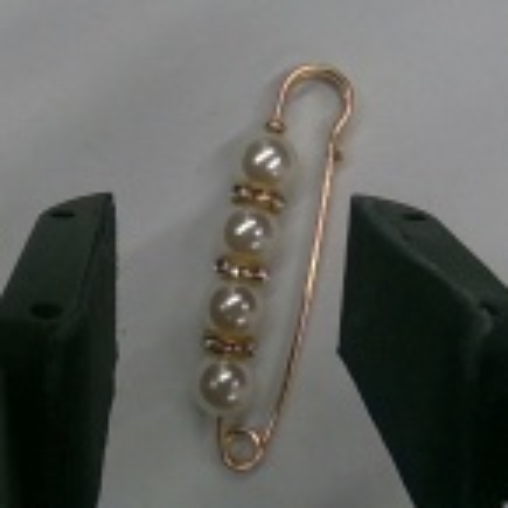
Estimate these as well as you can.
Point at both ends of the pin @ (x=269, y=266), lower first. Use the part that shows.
(x=221, y=467) and (x=317, y=63)
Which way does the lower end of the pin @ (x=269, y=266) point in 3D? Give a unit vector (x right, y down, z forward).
x=-0.23, y=0.97, z=-0.10
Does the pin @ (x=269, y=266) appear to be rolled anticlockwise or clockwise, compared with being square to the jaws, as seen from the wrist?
Clockwise
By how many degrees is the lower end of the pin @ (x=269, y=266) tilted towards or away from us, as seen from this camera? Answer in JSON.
{"direction": "towards", "degrees": 6}
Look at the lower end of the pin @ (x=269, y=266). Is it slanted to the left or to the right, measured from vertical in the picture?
Left
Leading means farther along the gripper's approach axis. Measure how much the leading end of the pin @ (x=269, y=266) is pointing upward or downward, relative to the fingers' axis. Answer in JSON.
{"direction": "up", "degrees": 68}
